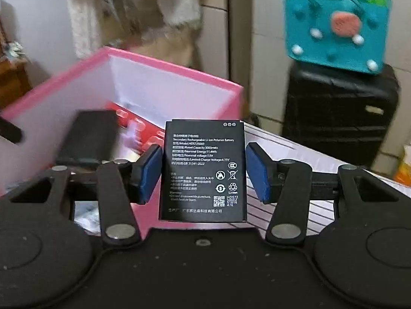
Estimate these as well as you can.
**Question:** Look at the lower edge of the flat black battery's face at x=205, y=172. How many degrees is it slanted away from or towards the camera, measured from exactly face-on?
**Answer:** Towards by 14 degrees

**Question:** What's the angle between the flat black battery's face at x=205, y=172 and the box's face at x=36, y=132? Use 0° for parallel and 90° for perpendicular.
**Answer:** 77 degrees

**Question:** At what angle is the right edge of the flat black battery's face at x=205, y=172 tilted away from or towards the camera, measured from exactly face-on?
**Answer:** Towards by 2 degrees

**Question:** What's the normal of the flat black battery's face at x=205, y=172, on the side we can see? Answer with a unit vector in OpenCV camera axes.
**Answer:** [-0.03, -0.31, -0.95]

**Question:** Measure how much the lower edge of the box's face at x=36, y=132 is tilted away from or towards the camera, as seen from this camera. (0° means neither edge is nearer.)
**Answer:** Away by 23 degrees

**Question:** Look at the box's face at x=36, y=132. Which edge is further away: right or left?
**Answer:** Right

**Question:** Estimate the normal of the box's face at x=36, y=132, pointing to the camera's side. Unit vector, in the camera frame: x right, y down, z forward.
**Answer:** [0.86, 0.35, -0.38]

